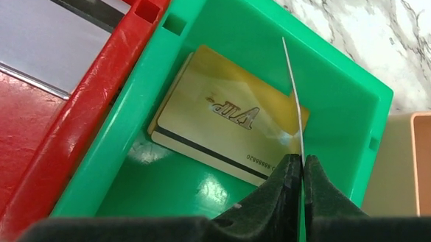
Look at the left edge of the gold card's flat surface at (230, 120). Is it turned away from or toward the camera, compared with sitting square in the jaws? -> toward
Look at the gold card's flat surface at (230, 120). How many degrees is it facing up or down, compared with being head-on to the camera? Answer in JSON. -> {"direction": "up", "degrees": 2}
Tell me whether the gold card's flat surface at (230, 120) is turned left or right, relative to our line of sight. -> right
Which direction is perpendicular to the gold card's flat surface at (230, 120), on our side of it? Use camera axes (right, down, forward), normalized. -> x=0.28, y=-0.04, z=-0.96
